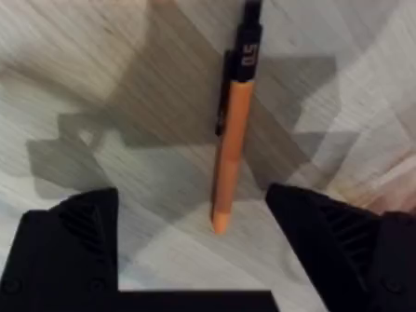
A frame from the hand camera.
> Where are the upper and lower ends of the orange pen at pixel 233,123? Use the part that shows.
249,0 and 219,233
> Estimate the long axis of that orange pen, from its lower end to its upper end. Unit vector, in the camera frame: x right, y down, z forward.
(0.05, -0.77, -0.64)
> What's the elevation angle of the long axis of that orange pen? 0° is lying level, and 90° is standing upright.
0 degrees.
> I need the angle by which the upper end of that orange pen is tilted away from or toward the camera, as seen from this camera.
Toward the camera by 38 degrees.
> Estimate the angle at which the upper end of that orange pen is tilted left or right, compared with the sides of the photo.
Right by 7 degrees.
